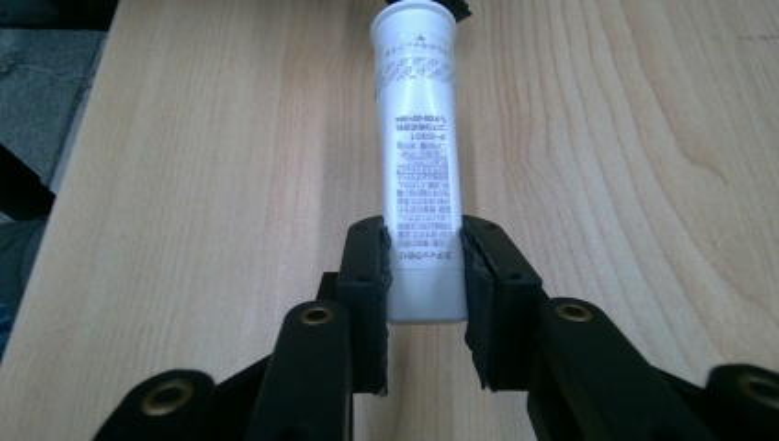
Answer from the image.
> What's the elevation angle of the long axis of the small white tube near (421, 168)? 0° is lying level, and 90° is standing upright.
15°.
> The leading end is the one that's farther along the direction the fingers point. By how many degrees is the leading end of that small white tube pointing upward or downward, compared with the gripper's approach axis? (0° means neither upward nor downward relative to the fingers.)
Upward by 66°.
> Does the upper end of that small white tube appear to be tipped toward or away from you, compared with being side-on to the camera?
Away from me.
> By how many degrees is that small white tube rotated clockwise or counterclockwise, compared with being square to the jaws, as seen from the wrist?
Counterclockwise by 3°.
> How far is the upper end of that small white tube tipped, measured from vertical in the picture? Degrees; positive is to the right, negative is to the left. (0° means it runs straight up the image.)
-3
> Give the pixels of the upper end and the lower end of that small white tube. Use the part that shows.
(413, 0) and (428, 321)
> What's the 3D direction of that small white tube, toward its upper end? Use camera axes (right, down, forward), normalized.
x=-0.04, y=-0.99, z=0.11
